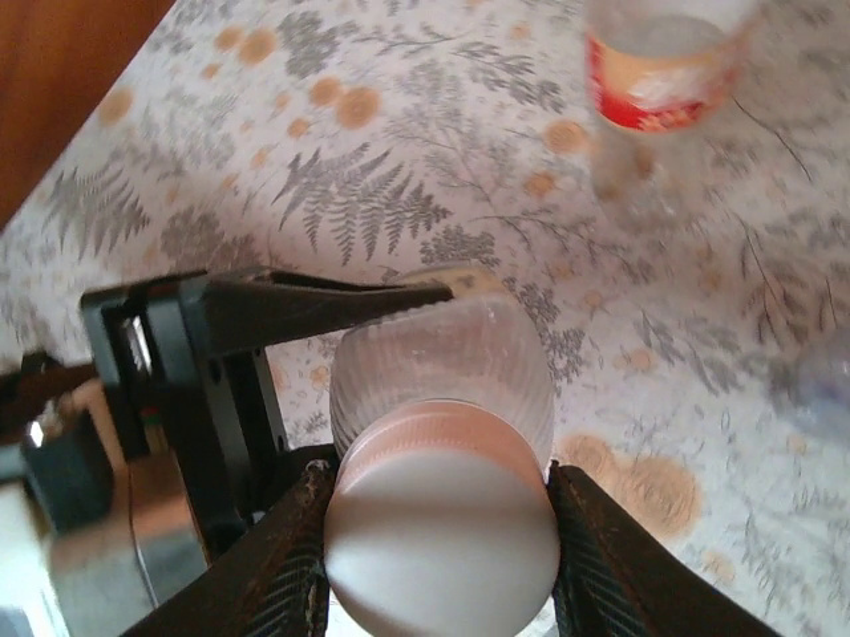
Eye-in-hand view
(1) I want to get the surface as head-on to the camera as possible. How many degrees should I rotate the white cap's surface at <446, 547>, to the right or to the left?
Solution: 0 degrees
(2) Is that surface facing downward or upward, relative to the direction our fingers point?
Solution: up
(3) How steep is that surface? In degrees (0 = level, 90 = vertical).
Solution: 25 degrees
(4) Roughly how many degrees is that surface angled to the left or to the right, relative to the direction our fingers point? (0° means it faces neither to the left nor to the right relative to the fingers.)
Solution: 1 degree left
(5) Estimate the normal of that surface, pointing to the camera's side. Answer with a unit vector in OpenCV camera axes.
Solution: x=-0.04, y=0.04, z=-1.00
